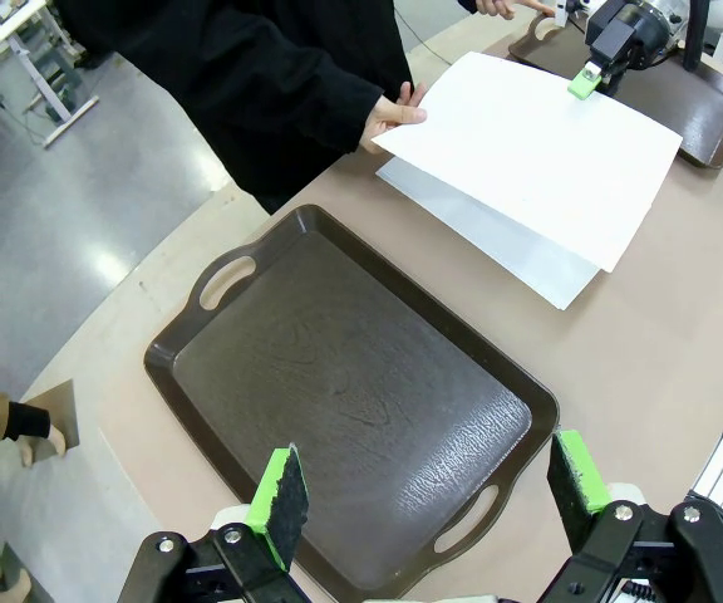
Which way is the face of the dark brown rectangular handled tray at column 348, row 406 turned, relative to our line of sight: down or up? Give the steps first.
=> Normal (right, down, forward): (-0.17, -0.42, -0.89)
Result: Up
